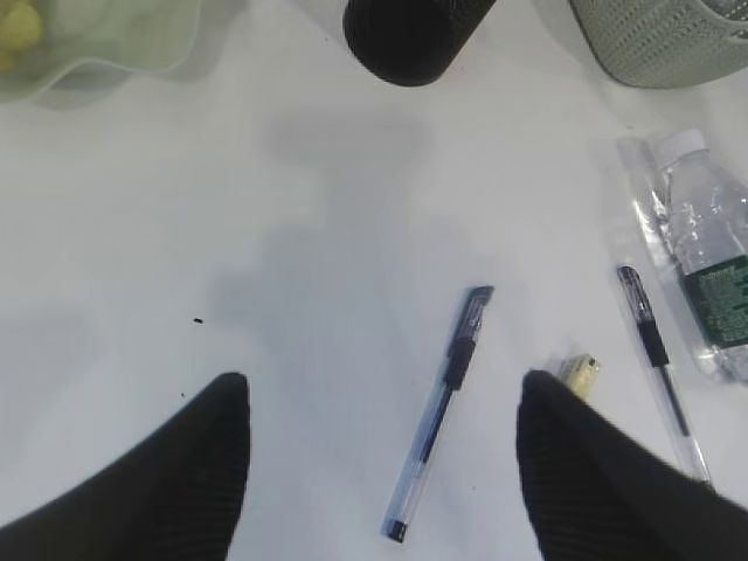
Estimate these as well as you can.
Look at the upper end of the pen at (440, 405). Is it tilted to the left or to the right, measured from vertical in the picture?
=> To the right
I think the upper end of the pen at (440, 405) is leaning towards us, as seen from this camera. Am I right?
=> No
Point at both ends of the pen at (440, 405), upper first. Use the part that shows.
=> (486, 284) and (390, 538)
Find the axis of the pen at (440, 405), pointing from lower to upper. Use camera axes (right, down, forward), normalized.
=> x=0.40, y=-0.85, z=0.35
